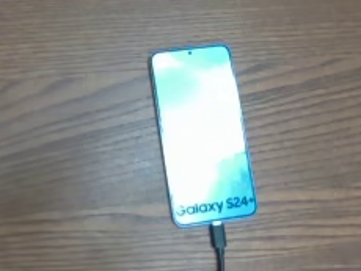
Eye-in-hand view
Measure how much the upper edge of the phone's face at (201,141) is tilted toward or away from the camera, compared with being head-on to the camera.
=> 6 deg away.
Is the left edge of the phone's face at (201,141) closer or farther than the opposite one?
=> Closer.
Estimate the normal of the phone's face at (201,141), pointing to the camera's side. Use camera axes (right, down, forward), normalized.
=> (0.15, -0.12, -0.98)
